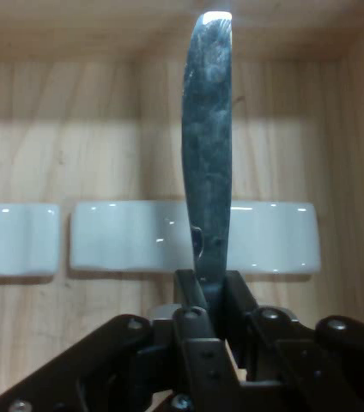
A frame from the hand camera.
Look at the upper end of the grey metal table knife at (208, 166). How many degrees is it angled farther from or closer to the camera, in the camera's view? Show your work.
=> Ends: upper (208, 12); lower (210, 312)
Axis, lower to upper (right, down, forward): (-0.01, -0.99, -0.16)
Result: closer by 5°
